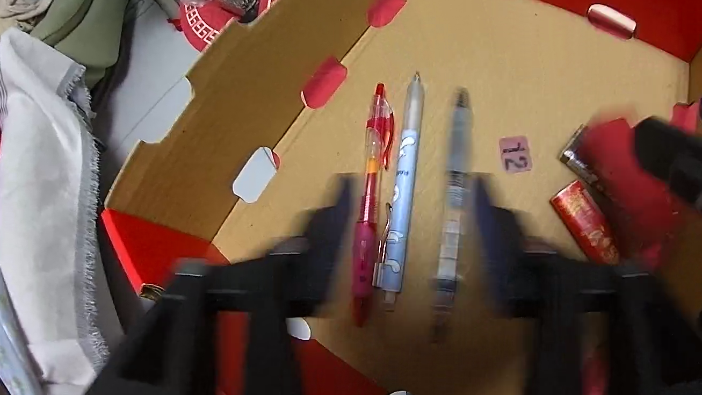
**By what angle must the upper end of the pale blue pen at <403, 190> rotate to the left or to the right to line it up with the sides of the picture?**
turn it 8 degrees left

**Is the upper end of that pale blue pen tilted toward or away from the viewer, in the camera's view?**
away

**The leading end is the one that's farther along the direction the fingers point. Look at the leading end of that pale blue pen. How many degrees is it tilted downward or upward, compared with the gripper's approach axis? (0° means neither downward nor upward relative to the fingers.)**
46 degrees up

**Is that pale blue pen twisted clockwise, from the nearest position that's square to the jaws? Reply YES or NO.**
YES

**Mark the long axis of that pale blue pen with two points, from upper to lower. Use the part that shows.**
<418, 73> and <387, 306>

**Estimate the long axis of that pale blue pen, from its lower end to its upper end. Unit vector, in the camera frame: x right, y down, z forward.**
x=0.18, y=-0.97, z=0.18

